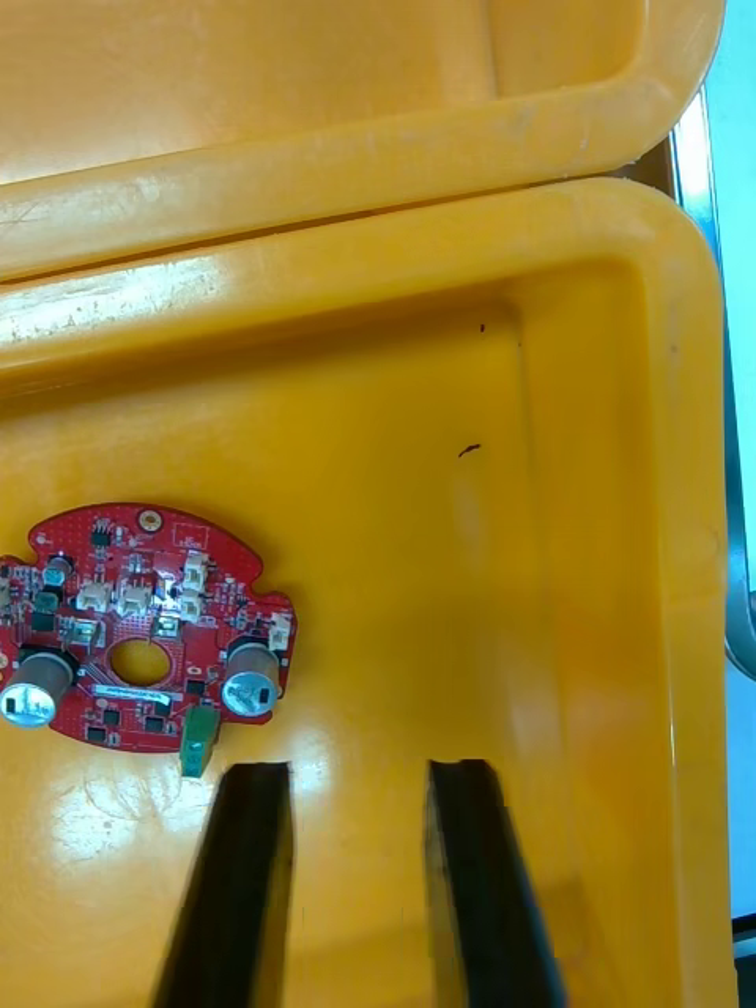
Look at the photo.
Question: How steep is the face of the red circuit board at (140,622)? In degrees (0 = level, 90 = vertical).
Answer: 3 deg

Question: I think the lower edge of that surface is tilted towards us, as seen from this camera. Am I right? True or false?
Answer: false

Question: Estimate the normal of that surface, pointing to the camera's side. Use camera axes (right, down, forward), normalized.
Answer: (0.10, 0.31, -0.94)

